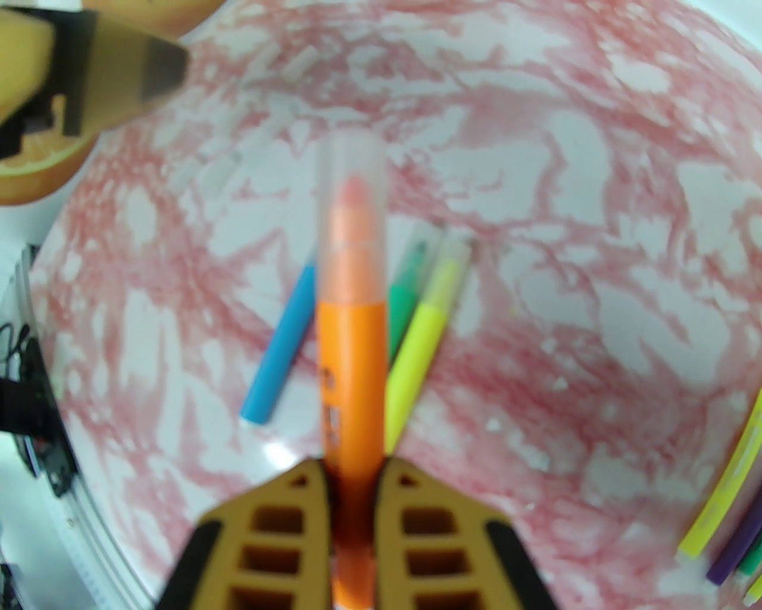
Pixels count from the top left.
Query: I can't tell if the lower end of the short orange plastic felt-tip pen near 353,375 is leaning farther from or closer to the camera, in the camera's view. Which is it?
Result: farther
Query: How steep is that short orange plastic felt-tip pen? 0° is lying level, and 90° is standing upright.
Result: 21 degrees
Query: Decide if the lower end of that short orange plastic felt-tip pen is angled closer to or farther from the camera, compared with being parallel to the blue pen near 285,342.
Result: farther
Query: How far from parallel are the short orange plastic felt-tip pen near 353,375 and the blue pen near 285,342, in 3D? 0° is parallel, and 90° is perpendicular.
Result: 25 degrees
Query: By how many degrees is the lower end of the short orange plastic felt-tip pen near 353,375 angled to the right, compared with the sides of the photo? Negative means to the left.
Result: 0
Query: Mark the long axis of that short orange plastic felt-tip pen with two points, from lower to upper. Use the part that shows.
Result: 354,609 and 353,130
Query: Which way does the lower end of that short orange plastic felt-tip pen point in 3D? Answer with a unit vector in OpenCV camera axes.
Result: [-0.01, 0.99, 0.11]
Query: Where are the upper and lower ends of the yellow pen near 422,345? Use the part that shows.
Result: 461,238 and 378,449
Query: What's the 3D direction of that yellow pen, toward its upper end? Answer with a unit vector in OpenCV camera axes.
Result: [0.37, -0.91, 0.19]
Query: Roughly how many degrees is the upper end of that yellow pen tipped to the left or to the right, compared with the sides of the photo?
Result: right by 21 degrees
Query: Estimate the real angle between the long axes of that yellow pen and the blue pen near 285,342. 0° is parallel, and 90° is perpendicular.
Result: 4 degrees
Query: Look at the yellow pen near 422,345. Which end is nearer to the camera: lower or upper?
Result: lower
